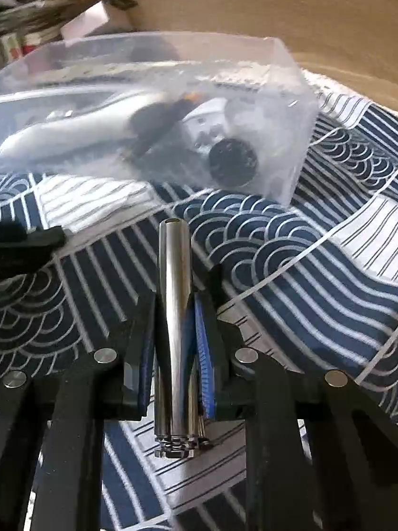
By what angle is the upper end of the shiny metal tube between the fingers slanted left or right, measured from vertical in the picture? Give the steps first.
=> Ends: upper (175, 218); lower (177, 457)
Result: 1° left
